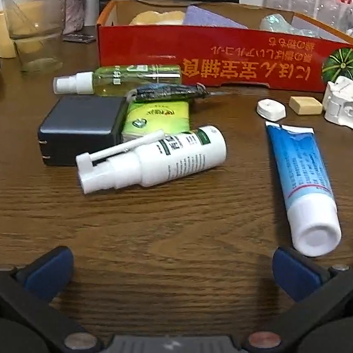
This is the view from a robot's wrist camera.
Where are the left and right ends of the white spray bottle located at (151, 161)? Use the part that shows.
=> (77, 178) and (226, 145)
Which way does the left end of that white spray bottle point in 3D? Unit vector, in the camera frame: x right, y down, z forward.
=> (-0.94, 0.22, -0.27)
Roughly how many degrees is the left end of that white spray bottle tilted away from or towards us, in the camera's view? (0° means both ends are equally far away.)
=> 13 degrees towards us
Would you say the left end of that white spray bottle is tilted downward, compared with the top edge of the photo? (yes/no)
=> yes
